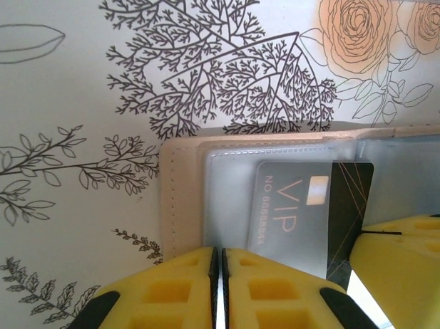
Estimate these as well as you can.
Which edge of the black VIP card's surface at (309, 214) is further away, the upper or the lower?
lower
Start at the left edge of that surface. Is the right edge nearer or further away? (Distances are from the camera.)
further away
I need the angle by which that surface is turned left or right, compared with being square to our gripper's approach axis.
22° right
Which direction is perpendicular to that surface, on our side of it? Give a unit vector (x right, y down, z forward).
x=0.38, y=0.23, z=-0.90
